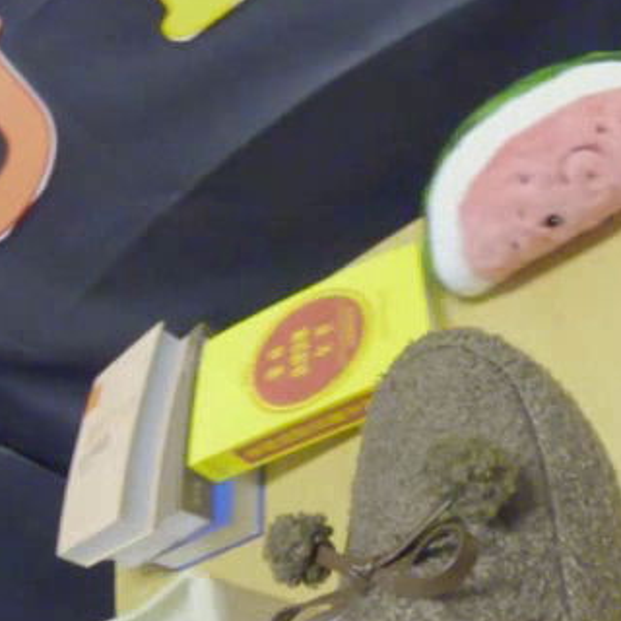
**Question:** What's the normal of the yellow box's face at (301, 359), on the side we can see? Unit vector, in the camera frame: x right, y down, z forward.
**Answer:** x=-0.52, y=-0.61, z=-0.60

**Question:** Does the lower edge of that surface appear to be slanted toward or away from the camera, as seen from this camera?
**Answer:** Toward the camera.

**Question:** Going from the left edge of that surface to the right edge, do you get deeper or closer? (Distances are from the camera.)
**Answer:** Closer.

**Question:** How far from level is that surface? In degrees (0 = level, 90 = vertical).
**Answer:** 15°.

